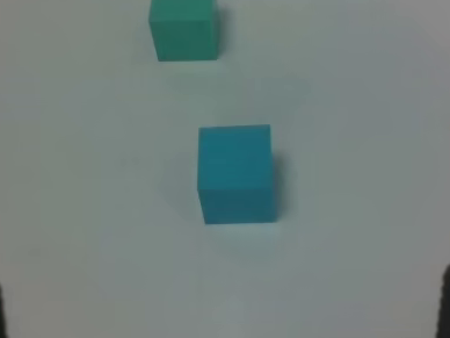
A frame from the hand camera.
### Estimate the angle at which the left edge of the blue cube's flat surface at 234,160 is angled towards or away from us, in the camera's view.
4 degrees away

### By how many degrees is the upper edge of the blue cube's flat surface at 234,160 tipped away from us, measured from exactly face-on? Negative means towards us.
30

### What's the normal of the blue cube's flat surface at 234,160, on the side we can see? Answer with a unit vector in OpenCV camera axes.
[-0.08, -0.49, -0.87]

